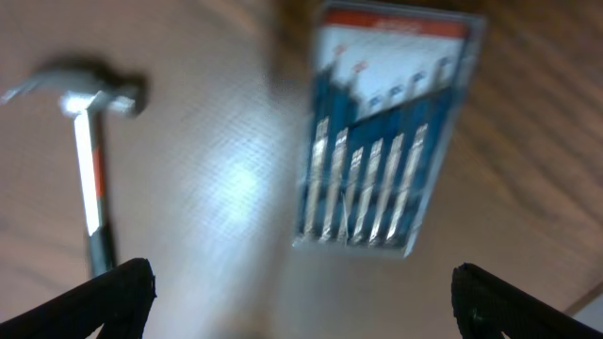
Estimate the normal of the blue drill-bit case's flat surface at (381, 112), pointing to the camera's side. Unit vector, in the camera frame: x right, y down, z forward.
[-0.04, 0.38, -0.92]

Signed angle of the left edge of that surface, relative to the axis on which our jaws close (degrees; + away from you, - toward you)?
2

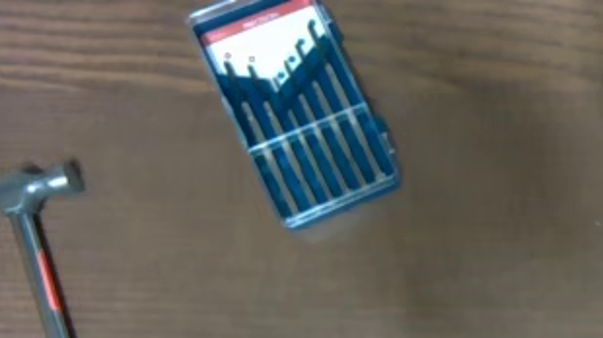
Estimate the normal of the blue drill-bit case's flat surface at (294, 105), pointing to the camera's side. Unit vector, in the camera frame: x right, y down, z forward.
[-0.26, -0.41, -0.87]

